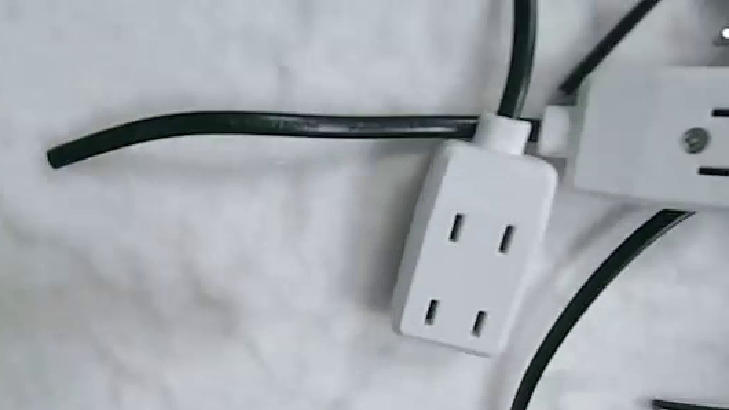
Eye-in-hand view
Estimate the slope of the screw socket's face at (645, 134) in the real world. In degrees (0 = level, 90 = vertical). 27°
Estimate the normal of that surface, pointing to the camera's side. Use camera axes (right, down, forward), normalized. (-0.36, 0.03, -0.93)
